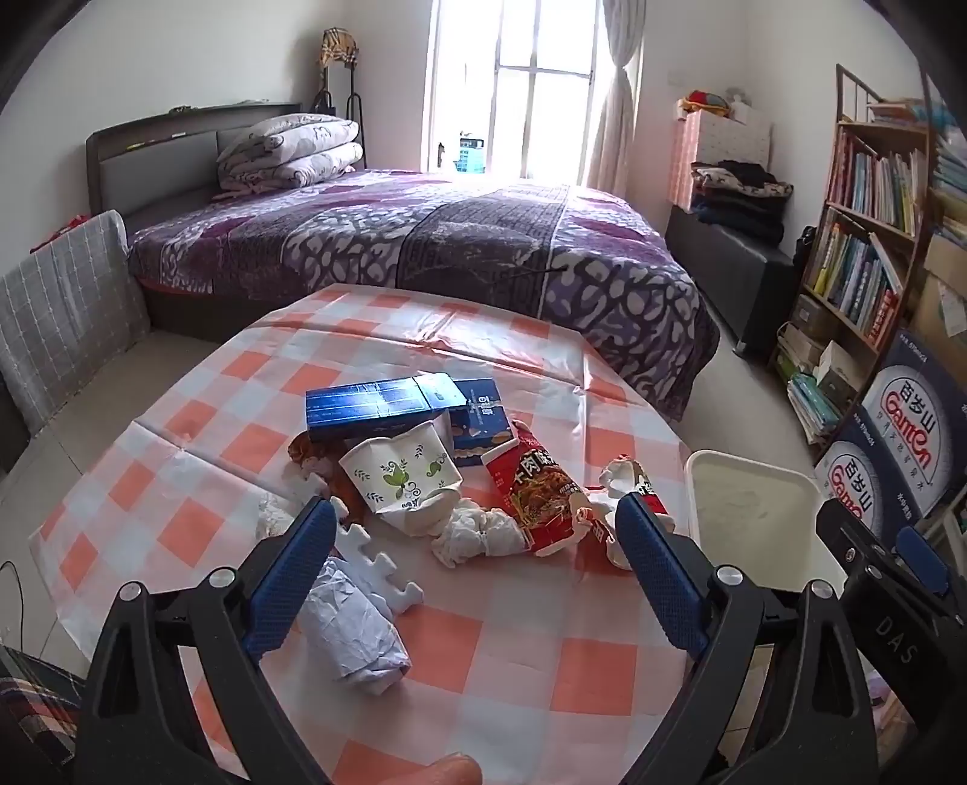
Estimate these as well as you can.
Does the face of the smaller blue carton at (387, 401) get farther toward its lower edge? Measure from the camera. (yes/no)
No
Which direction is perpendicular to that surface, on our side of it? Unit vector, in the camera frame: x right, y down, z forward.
x=0.23, y=-0.80, z=-0.55
